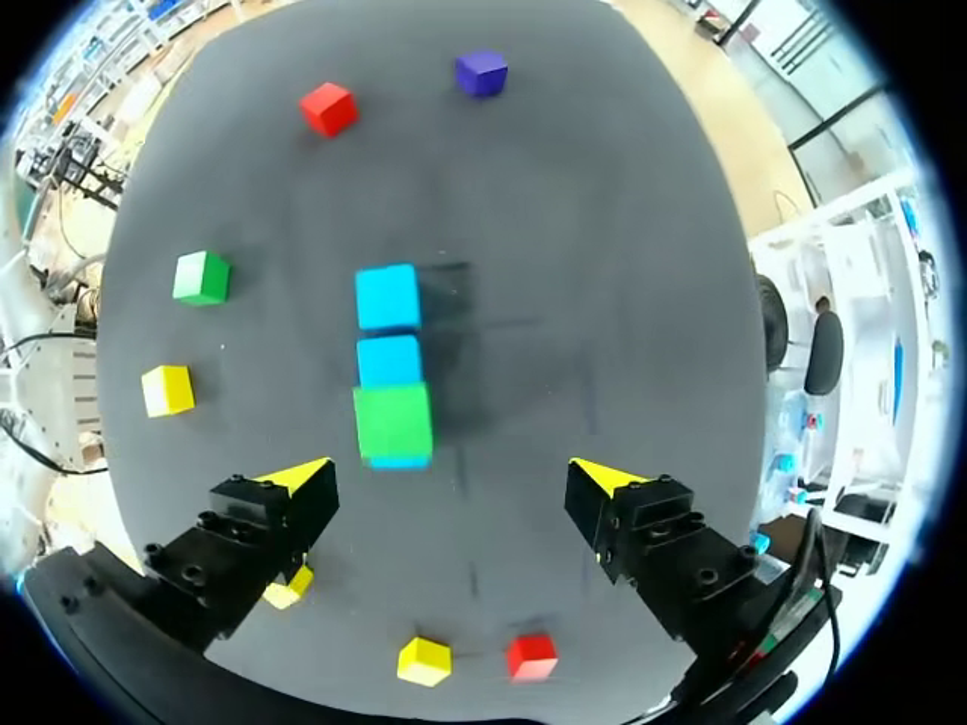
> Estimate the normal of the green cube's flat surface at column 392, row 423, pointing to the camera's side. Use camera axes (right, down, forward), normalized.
(0.11, -0.01, -0.99)
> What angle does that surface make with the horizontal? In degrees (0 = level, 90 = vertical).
0 degrees
